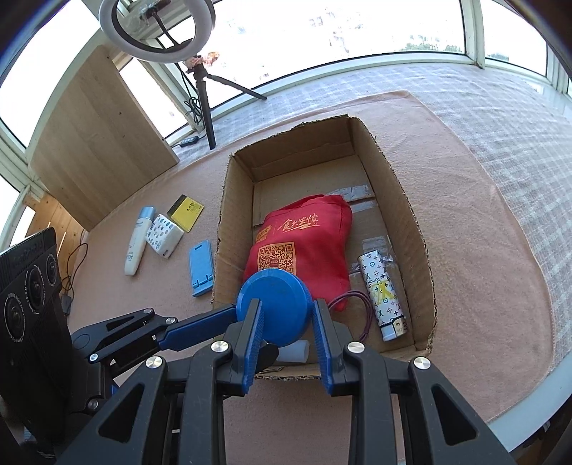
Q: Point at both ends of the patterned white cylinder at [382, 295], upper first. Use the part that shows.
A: [367, 252] and [396, 338]
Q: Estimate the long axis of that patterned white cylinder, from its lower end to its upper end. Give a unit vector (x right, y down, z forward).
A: x=-0.20, y=-0.82, z=0.54
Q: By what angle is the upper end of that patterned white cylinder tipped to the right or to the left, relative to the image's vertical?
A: 19 degrees left.
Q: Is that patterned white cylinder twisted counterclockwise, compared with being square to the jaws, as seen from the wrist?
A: Yes.
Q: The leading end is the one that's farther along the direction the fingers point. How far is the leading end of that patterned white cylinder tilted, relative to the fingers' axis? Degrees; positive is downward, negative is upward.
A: -46
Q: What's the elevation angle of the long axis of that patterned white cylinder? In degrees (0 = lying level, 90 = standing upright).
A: 2 degrees.
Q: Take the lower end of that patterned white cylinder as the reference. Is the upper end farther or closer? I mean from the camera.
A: Farther.
